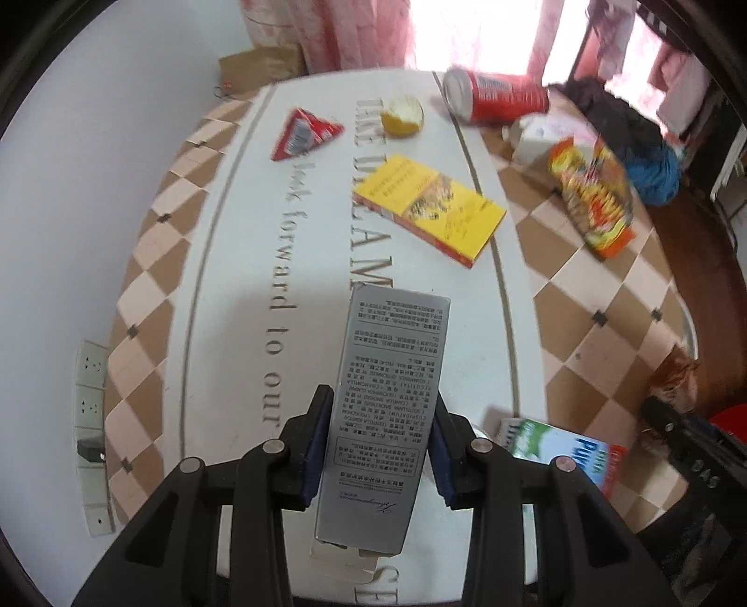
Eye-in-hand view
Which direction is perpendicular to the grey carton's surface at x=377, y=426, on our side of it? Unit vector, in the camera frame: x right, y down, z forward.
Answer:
(-0.12, -0.15, -0.98)
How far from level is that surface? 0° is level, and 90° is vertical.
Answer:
13 degrees
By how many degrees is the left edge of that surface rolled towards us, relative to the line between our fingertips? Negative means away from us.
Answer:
-7
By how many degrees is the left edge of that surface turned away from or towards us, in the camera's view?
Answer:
away by 6 degrees
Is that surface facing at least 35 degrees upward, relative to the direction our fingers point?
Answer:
no
